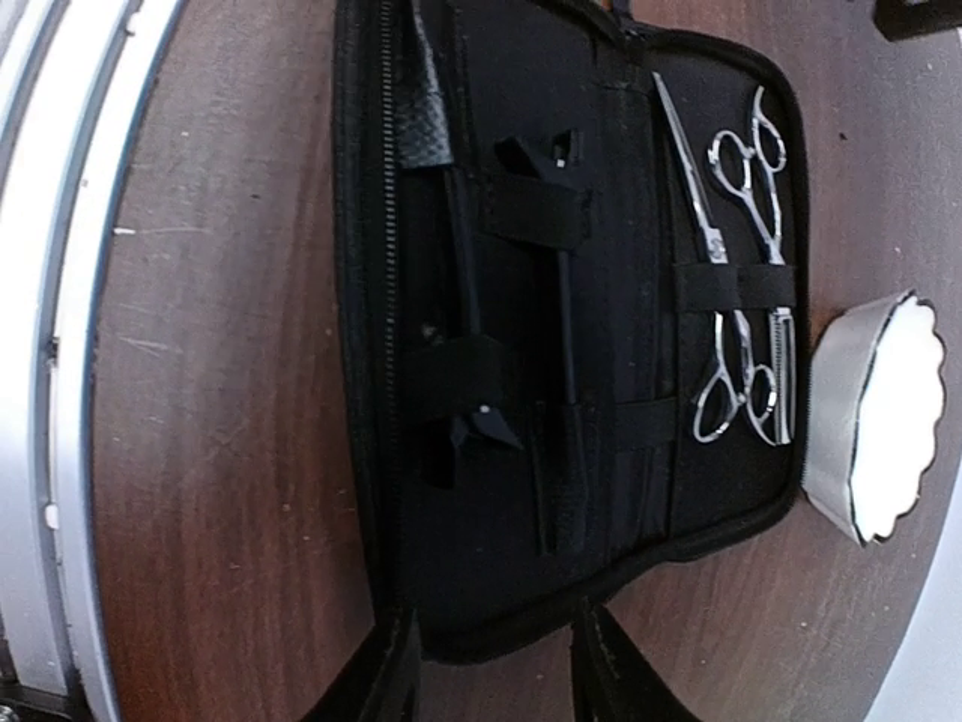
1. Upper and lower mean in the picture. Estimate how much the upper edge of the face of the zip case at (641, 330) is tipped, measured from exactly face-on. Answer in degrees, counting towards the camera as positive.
4
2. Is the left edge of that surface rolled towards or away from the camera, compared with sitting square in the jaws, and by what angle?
towards by 24°
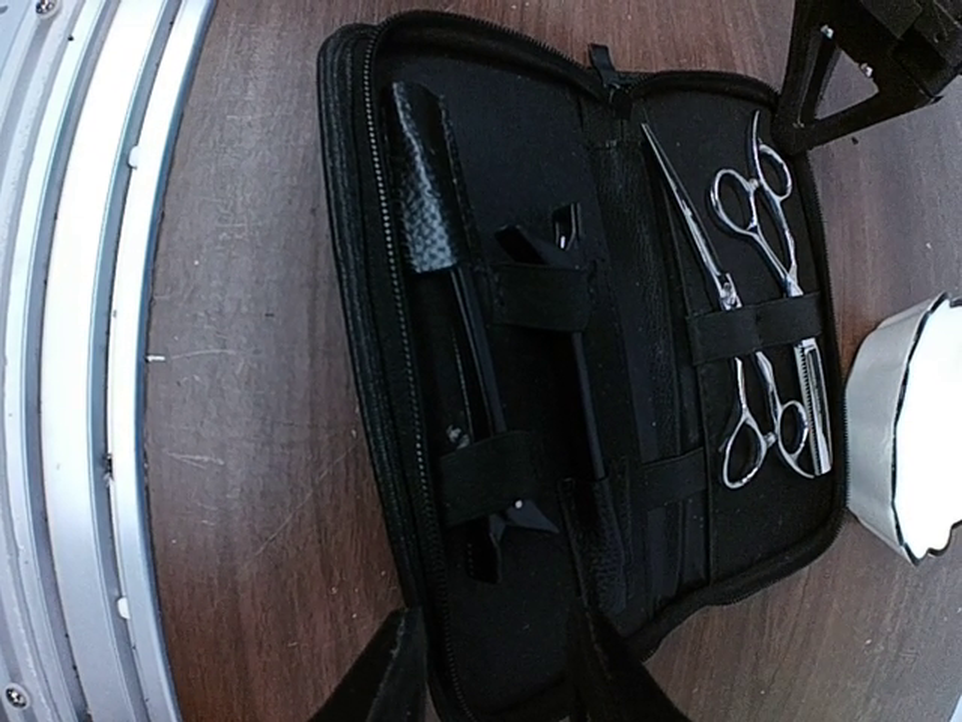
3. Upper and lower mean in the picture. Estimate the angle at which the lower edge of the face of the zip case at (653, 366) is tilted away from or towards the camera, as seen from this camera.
away by 1°
